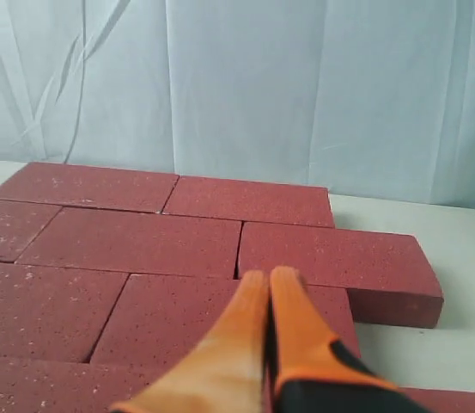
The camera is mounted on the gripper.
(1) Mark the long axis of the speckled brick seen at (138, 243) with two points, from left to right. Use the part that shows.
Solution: (22, 234) and (239, 250)
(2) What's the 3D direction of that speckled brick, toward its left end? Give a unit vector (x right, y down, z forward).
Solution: (-1.00, -0.08, 0.05)
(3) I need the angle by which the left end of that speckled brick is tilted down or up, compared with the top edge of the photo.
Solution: 4 degrees up
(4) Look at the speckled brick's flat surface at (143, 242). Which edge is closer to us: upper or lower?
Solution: lower
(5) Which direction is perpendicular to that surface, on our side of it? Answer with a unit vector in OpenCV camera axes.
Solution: (0.04, -0.86, -0.51)
